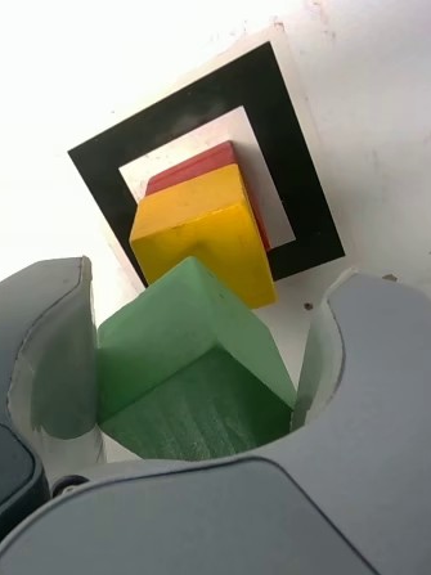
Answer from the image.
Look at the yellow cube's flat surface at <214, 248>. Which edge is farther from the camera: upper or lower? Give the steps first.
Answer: Normal (right, down, forward): (0.02, 0.51, -0.86)
Result: Lower.
